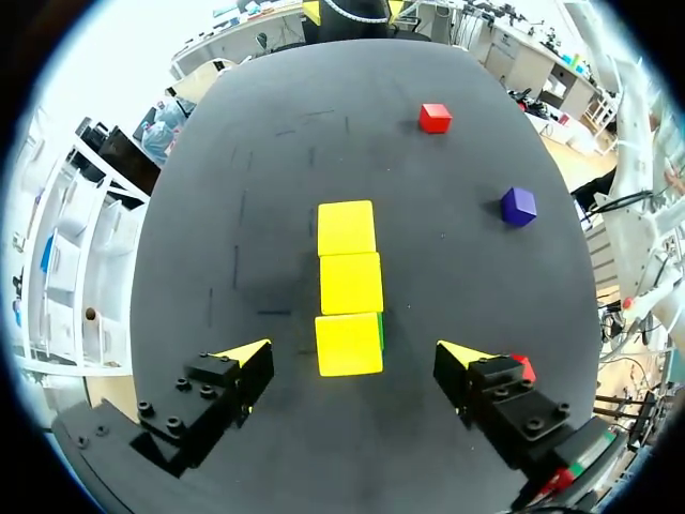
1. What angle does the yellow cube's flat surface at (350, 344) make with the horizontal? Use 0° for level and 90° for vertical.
2 deg
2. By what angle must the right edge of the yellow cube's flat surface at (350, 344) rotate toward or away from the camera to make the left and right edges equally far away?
turn it away from the camera by 2 deg
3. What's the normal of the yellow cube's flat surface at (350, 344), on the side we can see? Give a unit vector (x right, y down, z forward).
[-0.07, -0.30, -0.95]
